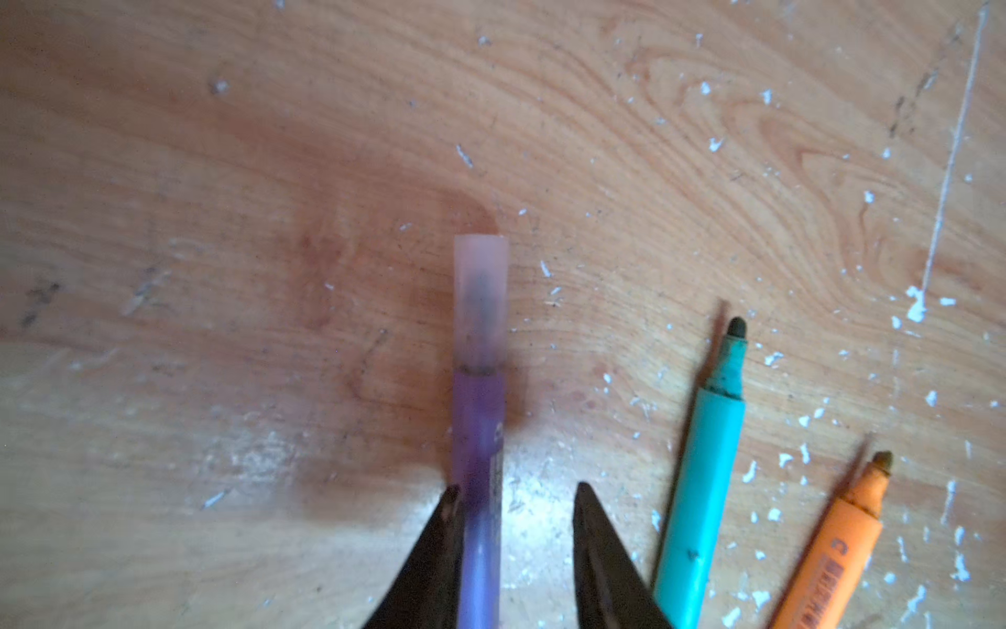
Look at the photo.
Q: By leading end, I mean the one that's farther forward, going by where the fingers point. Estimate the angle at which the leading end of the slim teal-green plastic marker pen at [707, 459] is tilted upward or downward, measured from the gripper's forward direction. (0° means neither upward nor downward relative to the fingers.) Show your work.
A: Ends: upper [738, 317]; lower [672, 626]
Axis, lower to upper (right, down, forward): (0.20, -0.98, -0.06)
Fingers: (0.01, -0.48, 0.88)
Result: 65° up
